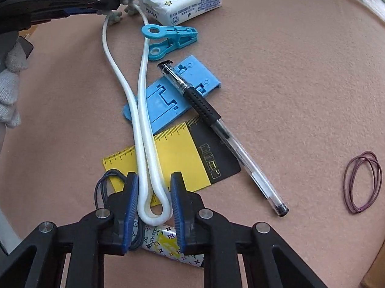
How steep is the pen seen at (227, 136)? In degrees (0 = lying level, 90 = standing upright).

6 deg.

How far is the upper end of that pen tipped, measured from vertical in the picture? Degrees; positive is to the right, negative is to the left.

-39

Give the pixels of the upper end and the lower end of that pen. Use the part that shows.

(160, 62) and (285, 215)

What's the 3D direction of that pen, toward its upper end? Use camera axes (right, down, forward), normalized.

x=-0.62, y=-0.77, z=0.13

